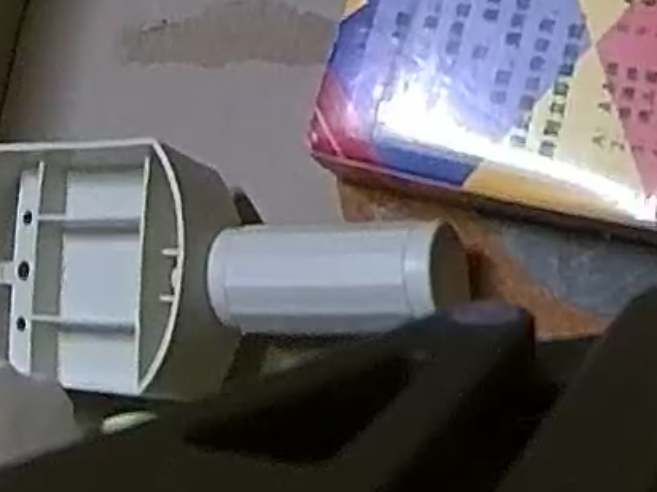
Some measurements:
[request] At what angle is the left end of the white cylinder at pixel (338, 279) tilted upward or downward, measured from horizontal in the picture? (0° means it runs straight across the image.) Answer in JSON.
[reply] {"direction": "down", "degrees": 5}
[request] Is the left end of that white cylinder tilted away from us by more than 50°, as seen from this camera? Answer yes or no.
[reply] No
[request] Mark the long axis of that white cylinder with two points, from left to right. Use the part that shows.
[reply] (208, 289) and (468, 267)
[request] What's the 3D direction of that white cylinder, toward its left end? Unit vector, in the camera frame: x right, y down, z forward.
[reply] (-0.89, 0.10, 0.45)
